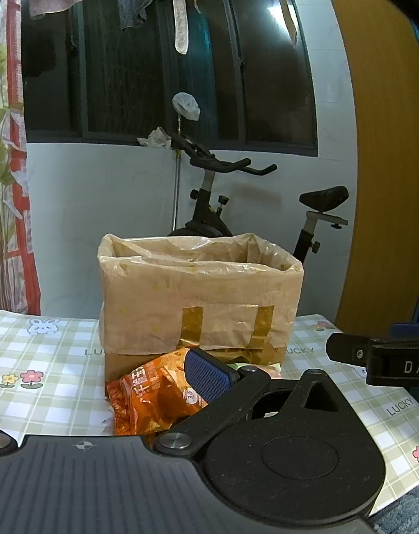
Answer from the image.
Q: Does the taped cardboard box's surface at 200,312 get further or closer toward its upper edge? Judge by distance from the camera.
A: Closer.
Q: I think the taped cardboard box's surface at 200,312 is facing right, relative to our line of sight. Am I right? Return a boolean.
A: True
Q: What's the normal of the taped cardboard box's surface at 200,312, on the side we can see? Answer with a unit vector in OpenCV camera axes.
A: x=0.25, y=0.32, z=-0.91
